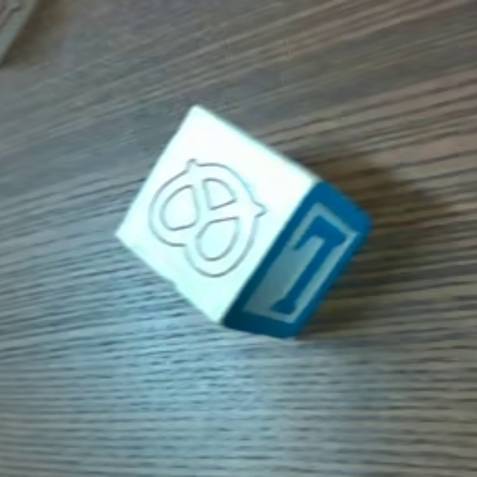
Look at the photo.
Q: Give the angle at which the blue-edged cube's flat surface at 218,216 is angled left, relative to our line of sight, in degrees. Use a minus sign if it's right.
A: 32
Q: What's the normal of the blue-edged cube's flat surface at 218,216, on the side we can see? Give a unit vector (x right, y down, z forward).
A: x=-0.48, y=-0.23, z=-0.84
